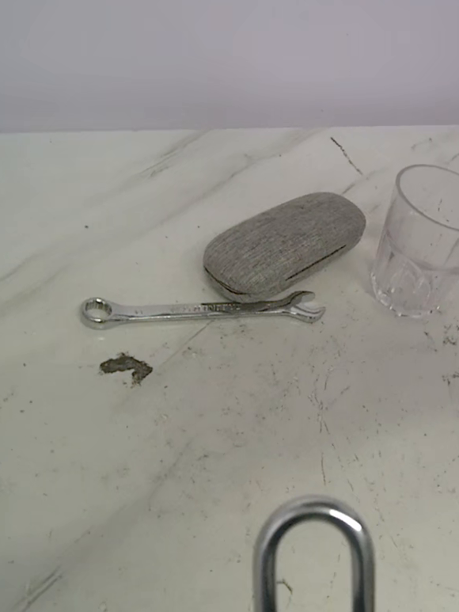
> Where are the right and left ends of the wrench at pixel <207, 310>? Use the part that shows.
<323, 305> and <80, 316>
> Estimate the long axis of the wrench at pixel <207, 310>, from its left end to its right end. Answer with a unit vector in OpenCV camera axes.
(0.97, -0.05, 0.24)
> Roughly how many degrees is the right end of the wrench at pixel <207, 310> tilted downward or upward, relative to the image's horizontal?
Up by 3 degrees.
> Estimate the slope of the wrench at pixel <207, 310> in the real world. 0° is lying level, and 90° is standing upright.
0 degrees.
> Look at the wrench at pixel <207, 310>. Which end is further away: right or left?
Right.
